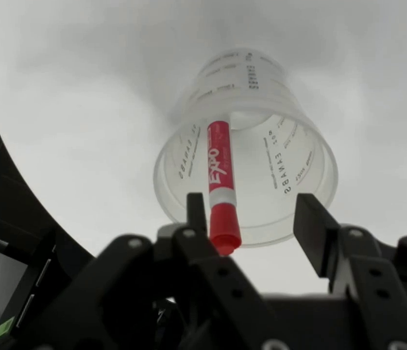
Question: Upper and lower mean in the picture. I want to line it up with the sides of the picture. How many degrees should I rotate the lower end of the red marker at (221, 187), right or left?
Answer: Turn it left by 4 degrees

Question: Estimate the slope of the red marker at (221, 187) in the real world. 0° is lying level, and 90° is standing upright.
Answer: 85 degrees

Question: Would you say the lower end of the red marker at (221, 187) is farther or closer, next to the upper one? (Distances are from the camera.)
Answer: Closer

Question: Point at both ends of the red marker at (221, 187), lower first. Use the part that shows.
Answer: (226, 255) and (217, 119)

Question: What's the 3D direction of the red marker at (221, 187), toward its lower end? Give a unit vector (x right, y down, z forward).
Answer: x=0.01, y=0.69, z=-0.72

